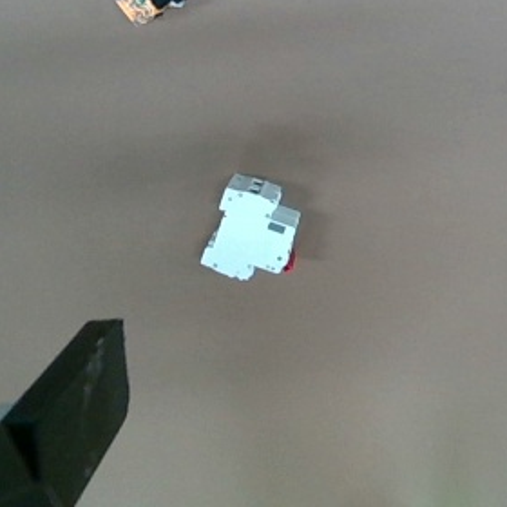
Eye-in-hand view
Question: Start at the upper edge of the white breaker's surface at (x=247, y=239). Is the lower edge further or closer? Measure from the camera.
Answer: further

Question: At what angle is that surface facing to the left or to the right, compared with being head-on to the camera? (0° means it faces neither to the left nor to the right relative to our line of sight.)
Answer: 11° left

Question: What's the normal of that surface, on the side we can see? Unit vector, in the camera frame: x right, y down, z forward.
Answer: x=-0.17, y=0.42, z=-0.89

